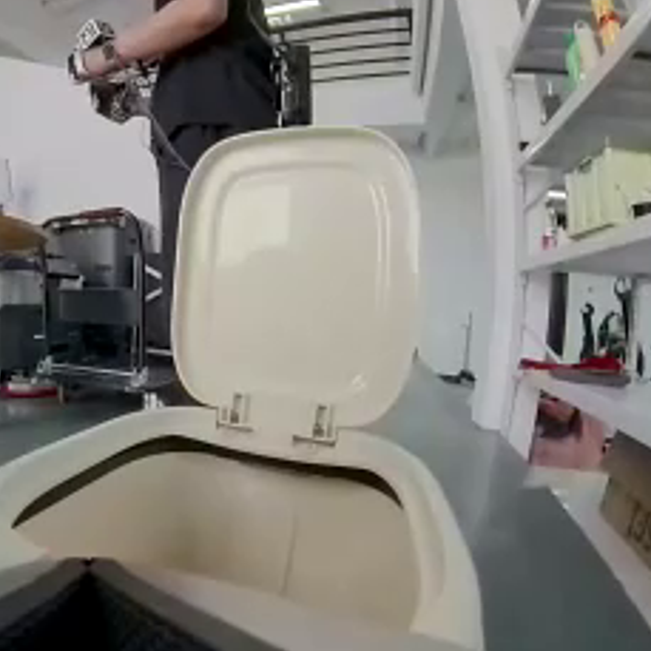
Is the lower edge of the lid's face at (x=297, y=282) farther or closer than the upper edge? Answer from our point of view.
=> Closer
